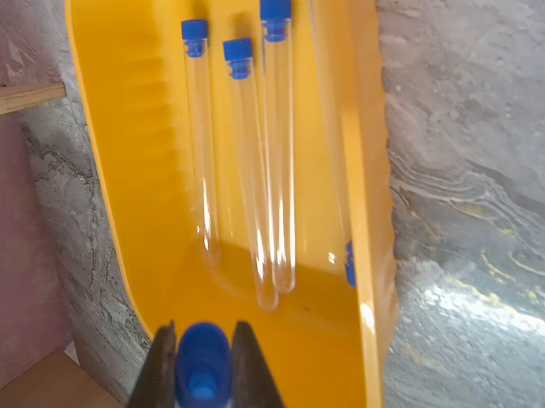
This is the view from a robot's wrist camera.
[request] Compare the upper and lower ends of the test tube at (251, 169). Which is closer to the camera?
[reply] Upper.
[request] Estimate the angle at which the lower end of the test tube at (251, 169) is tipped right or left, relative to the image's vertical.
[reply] 6° right.
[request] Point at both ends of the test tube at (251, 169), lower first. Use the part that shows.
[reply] (267, 310) and (236, 39)
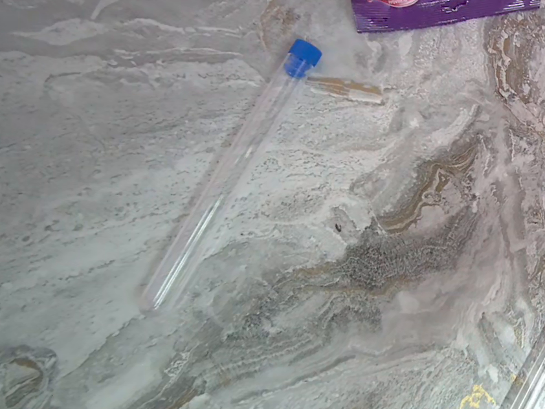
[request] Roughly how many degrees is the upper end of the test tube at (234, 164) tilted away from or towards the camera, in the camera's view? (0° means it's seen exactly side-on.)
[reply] 2° away.
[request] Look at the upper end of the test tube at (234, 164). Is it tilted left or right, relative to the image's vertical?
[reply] Right.
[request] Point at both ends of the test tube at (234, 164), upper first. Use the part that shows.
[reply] (307, 41) and (148, 310)
